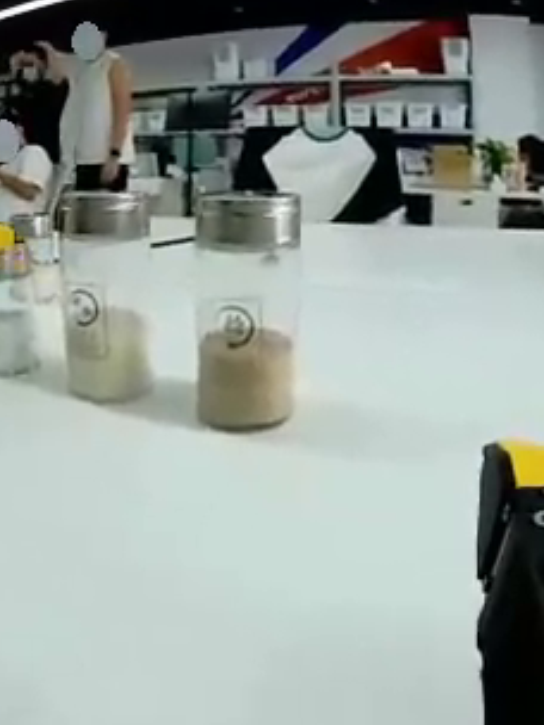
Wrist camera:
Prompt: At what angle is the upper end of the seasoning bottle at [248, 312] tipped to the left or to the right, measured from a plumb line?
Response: Right by 2°.

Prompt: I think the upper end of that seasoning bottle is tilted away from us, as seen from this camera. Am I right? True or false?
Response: False.

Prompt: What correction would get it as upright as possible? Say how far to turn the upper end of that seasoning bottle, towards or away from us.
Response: Turn it away from us by 1°.

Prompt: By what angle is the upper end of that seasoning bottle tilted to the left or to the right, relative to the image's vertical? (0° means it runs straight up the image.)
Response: Right by 2°.

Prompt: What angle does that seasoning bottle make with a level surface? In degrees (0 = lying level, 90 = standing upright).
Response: 88°.

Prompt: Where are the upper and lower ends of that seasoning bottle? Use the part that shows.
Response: [252, 192] and [242, 431]

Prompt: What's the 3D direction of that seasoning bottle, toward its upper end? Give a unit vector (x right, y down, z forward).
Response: x=0.05, y=-0.92, z=-0.39

